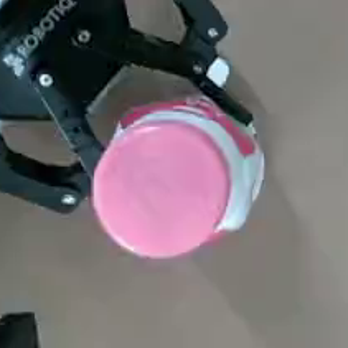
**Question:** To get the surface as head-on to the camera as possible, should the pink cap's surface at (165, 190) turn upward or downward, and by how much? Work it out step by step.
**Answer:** Normal (right, down, forward): x=-0.11, y=0.12, z=-0.99
Result: Turn it 8 deg up.

